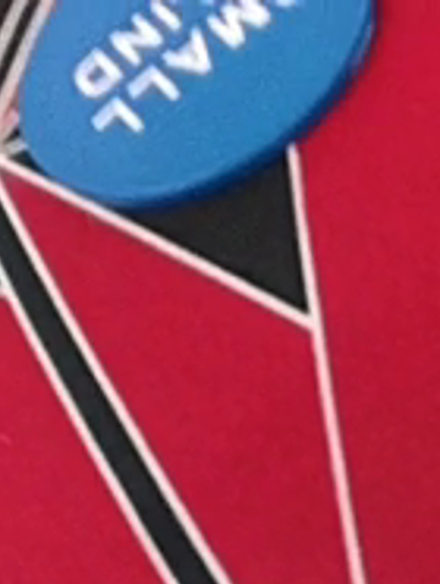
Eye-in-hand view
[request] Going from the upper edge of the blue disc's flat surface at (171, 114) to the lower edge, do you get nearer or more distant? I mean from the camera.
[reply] nearer
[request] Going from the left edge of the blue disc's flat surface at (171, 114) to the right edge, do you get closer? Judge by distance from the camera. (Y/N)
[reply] Y
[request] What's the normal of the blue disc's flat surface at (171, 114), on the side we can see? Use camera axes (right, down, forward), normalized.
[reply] [-0.39, -0.36, -0.85]
